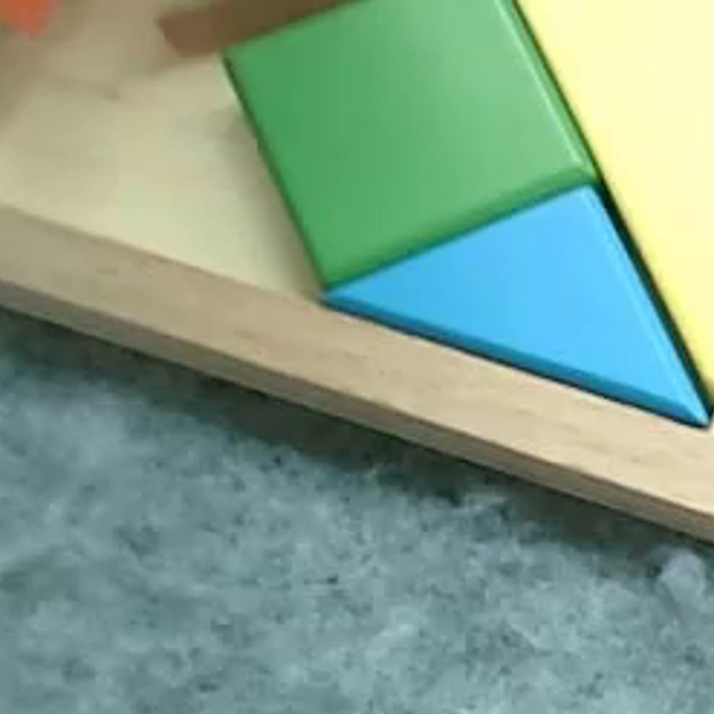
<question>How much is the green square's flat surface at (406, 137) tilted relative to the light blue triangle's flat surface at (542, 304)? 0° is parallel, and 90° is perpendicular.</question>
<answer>1 degree.</answer>
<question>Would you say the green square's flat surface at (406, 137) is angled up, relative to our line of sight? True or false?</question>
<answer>True.</answer>
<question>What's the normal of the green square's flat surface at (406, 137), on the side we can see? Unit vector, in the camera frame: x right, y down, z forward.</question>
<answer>x=-0.33, y=-0.44, z=-0.84</answer>
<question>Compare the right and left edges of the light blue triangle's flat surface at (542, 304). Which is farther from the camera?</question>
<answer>Left.</answer>
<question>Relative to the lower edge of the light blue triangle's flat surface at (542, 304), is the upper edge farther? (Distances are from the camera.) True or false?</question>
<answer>True.</answer>
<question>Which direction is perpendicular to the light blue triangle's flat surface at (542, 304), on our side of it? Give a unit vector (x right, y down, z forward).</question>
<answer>x=-0.33, y=-0.45, z=-0.83</answer>
